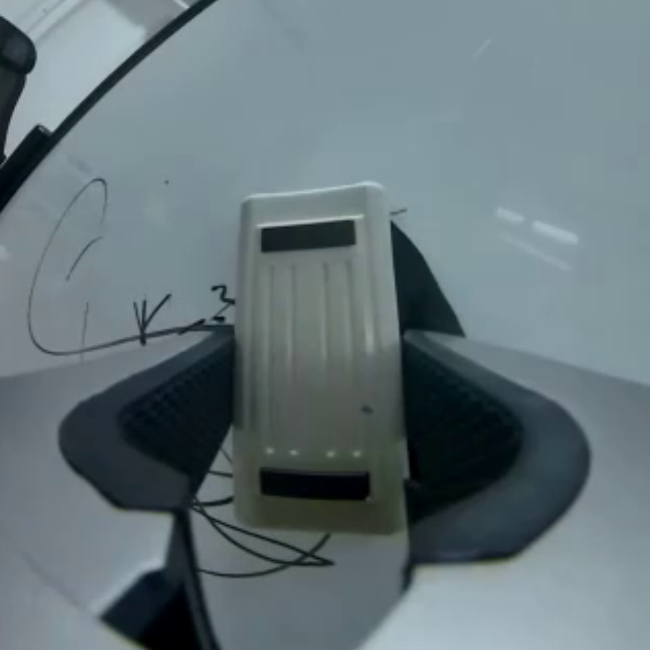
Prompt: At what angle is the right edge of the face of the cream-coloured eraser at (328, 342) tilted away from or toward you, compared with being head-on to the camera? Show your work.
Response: Normal (right, down, forward): (-0.15, -0.05, -0.99)
Result: toward by 8 deg

